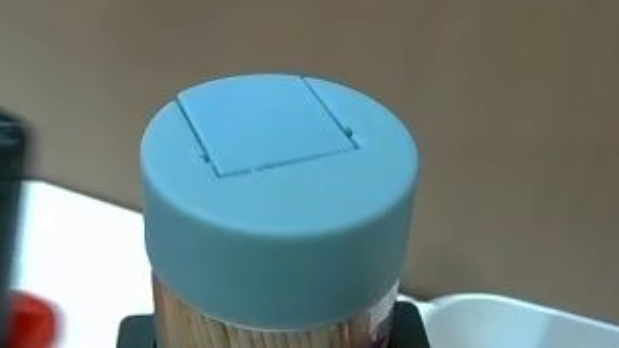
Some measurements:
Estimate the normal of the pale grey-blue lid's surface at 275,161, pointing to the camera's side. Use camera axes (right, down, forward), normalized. (0.04, -0.80, -0.60)
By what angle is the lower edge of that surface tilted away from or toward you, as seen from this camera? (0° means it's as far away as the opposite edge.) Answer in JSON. {"direction": "toward", "degrees": 54}
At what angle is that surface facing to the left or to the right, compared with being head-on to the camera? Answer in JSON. {"direction": "right", "degrees": 2}
